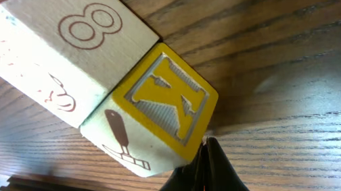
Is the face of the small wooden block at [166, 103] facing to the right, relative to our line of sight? Yep
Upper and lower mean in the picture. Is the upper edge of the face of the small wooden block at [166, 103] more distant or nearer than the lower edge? More distant
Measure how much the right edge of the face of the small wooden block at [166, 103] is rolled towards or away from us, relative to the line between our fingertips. 40 degrees away
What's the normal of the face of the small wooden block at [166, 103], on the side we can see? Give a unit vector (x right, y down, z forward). [0.54, -0.30, -0.79]
